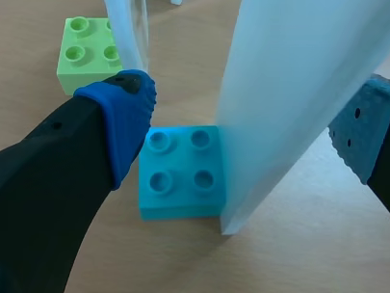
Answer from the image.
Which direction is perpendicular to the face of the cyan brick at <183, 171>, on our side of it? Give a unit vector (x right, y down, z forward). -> x=0.05, y=-0.32, z=-0.94
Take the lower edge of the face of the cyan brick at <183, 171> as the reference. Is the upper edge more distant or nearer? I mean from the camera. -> More distant
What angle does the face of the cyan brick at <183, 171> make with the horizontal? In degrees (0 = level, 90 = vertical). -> 3 deg
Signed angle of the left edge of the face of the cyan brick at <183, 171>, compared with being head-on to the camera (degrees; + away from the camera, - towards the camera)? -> -1
